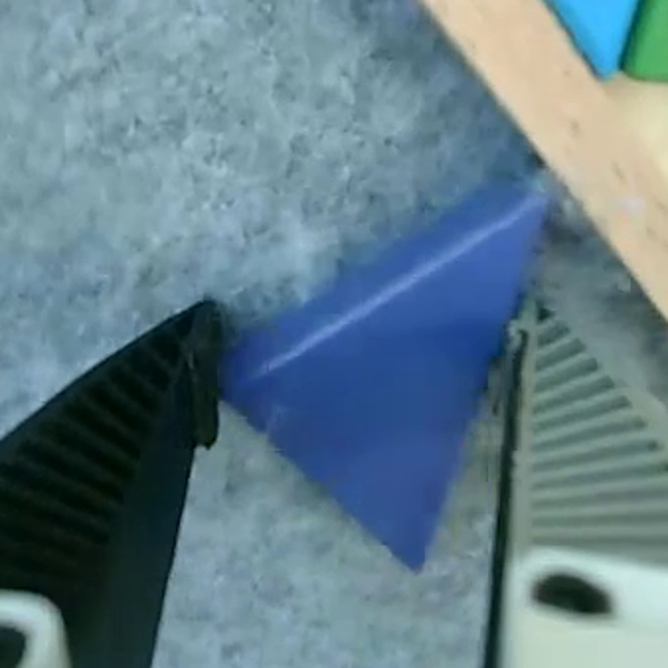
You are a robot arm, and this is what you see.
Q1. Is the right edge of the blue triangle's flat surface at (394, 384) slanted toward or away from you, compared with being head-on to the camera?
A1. away from me

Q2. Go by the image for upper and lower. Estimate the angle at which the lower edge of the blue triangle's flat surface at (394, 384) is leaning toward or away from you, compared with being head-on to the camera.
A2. away from me by 41 degrees

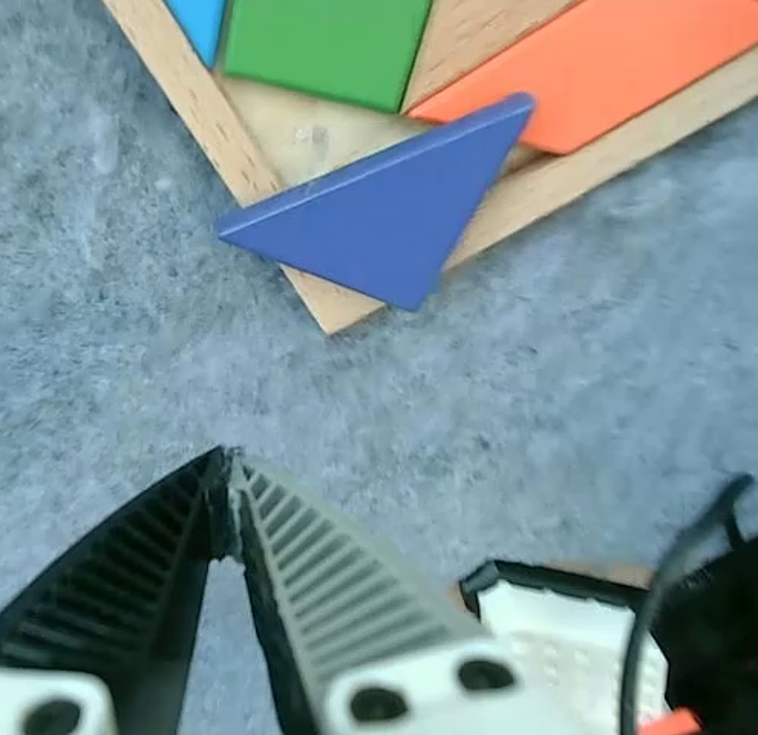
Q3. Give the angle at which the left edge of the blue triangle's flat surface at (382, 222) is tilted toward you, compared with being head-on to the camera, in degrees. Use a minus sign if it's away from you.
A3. 8

